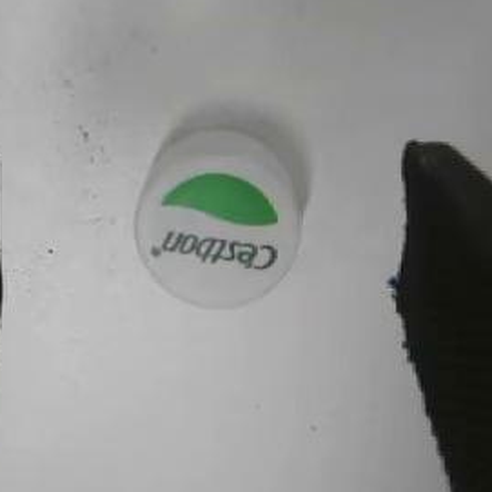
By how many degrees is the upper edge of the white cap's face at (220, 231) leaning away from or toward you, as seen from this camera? toward by 24°
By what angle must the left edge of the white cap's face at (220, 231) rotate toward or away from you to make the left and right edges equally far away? turn it toward me by 4°
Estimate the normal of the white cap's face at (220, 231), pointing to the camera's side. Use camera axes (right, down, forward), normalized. [-0.04, 0.43, -0.90]
